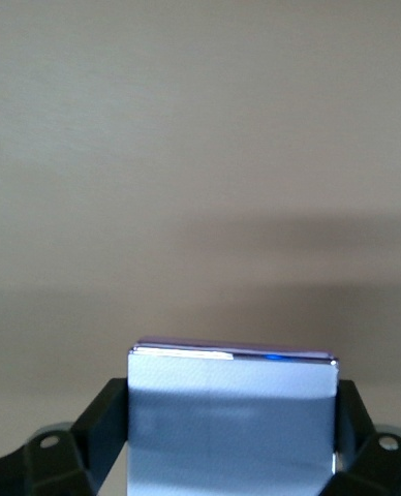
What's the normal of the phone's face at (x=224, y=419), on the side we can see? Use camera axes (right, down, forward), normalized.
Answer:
[-0.20, 0.04, -0.98]
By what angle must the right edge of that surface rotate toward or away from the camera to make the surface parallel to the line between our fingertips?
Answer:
Turn it 3 degrees away from the camera.
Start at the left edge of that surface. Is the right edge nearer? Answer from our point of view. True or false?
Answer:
True.
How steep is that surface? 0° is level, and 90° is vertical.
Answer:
11 degrees.
